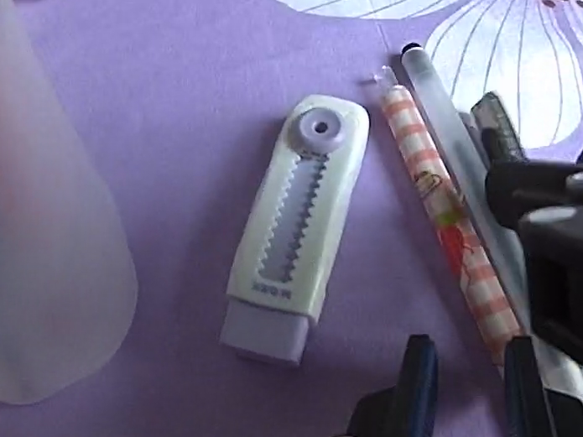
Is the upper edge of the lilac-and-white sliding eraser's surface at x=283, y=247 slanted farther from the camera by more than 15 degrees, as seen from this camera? yes
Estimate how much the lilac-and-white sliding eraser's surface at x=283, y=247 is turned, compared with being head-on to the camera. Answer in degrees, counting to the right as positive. -6
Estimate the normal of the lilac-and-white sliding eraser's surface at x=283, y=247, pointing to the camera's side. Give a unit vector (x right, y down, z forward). [-0.08, -0.45, -0.89]
